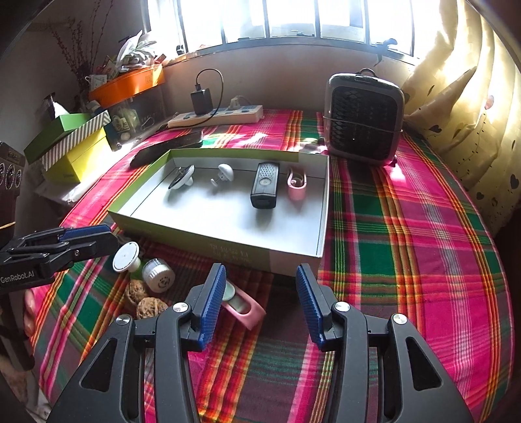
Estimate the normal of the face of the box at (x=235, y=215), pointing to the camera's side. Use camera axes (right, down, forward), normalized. (-0.09, -0.70, -0.71)
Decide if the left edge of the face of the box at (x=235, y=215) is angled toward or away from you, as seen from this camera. away
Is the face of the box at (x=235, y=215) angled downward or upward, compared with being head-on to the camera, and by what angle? 44 deg up
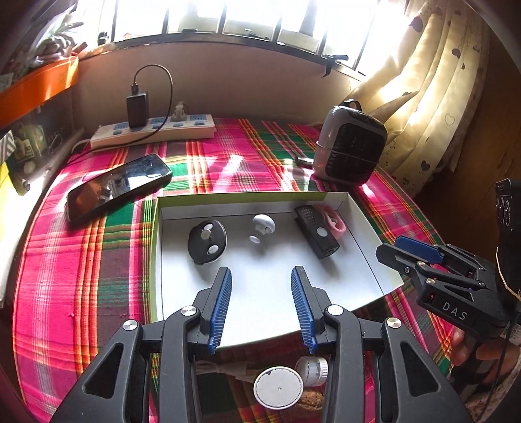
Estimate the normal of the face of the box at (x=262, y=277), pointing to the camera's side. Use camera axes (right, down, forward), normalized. (0.21, -0.67, -0.71)
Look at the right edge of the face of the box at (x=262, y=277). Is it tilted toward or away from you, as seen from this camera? away
